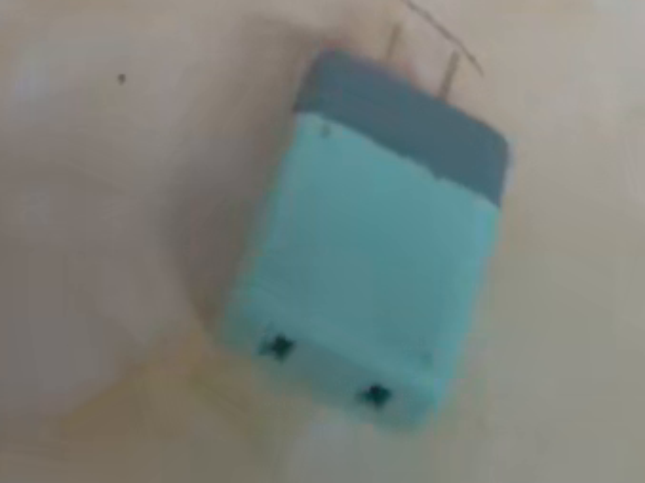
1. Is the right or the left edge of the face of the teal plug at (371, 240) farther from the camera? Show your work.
Normal (right, down, forward): (0.21, -0.26, -0.94)
Result: Right.
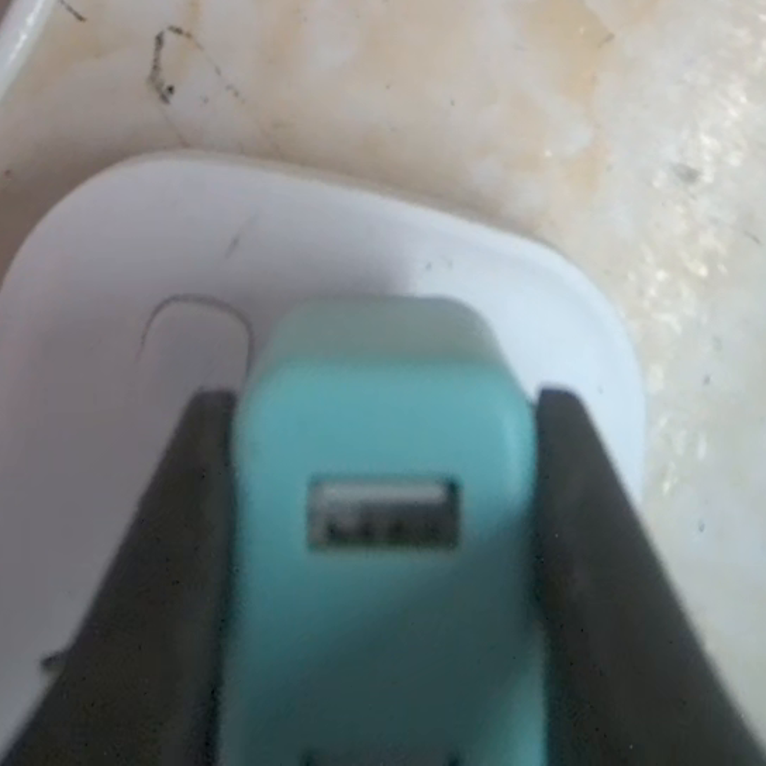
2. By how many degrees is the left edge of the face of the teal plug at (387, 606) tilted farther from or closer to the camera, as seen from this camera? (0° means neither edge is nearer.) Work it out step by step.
Normal (right, down, forward): (0.06, 0.28, -0.96)
Result: Closer by 4 degrees.
